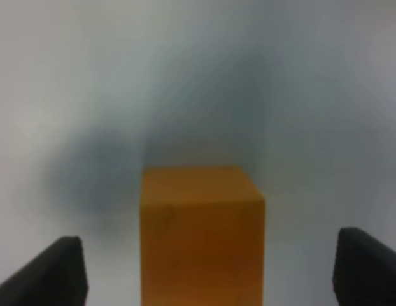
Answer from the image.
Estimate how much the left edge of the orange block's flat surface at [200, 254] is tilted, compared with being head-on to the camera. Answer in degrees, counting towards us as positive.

7

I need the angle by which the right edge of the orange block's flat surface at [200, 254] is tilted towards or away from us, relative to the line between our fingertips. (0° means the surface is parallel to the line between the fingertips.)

Away from us by 5 degrees

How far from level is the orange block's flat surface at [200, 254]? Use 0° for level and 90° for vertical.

0 degrees

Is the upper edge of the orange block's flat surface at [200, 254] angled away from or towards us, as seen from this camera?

Towards us

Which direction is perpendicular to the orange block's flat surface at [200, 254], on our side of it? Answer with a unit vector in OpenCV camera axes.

(0.11, 0.15, -0.98)

